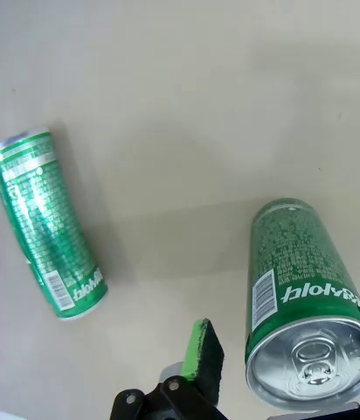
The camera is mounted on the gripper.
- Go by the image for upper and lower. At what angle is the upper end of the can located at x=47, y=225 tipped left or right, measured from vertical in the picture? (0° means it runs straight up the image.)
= Left by 18°
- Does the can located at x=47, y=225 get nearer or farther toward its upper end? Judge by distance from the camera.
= Nearer
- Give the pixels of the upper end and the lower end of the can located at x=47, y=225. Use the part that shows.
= x=23, y=132 and x=84, y=314
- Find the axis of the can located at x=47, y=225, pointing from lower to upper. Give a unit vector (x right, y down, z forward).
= x=-0.25, y=-0.94, z=-0.24
